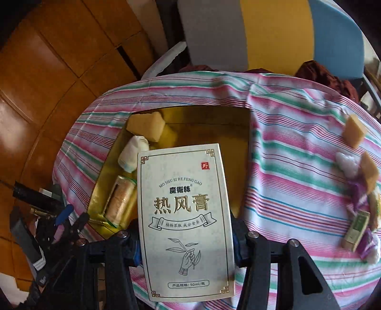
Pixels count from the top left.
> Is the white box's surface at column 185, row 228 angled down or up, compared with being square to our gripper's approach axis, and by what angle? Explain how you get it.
Normal (right, down, forward): (-0.06, -0.37, -0.93)
Fingers: (-0.02, -0.18, 0.98)
Result: Up by 32 deg.
